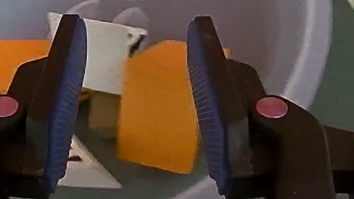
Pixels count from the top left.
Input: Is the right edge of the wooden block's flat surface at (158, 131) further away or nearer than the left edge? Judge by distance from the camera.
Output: Nearer.
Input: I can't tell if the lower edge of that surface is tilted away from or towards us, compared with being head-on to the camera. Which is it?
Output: Away.
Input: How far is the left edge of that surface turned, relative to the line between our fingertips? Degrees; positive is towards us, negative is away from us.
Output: -21
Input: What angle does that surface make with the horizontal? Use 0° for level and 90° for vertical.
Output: 43 degrees.
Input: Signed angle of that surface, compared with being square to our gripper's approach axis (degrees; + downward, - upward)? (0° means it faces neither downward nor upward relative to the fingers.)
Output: -23
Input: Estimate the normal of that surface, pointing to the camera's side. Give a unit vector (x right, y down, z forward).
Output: [-0.26, 0.28, -0.93]
